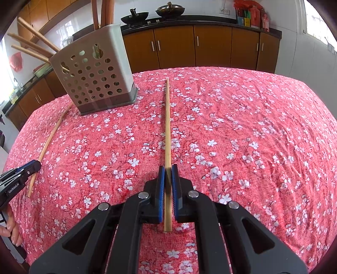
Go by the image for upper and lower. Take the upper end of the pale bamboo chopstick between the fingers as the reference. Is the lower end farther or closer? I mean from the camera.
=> closer
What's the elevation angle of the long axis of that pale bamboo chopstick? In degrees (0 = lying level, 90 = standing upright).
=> 0 degrees
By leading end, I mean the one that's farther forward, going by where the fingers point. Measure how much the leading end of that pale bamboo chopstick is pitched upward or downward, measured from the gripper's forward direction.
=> up by 35 degrees
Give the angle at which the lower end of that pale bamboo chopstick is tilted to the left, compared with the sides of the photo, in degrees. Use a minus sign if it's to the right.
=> 0
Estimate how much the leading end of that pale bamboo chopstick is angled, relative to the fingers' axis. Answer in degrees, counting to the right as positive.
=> -1
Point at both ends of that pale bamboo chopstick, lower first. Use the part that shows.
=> (168, 231) and (167, 78)
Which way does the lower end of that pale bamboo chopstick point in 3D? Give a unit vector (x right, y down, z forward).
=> (0.01, 0.76, -0.65)
